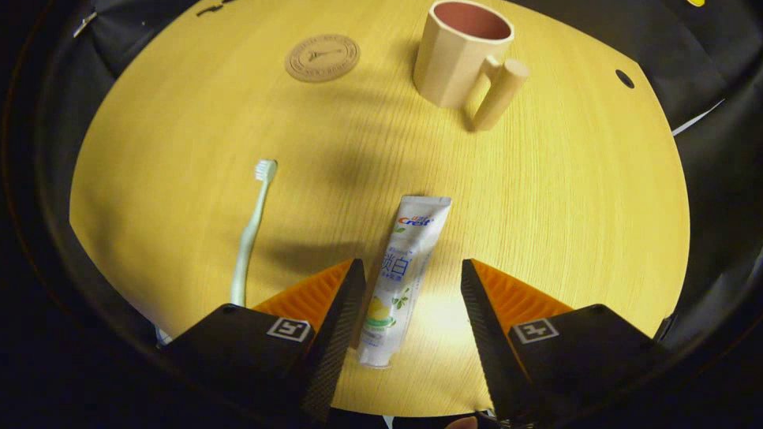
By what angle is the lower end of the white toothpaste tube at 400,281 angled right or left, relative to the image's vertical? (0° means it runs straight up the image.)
19 degrees left.
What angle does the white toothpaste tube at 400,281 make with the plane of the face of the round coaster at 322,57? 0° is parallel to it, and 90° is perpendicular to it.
0 degrees.
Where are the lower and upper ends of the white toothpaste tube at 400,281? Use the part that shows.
368,366 and 428,192
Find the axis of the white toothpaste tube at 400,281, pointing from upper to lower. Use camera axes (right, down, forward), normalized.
[-0.30, 0.94, -0.14]
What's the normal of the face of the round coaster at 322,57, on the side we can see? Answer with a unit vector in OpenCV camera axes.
[0.01, -0.15, -0.99]
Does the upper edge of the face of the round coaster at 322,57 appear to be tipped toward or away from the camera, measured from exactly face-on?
Away.
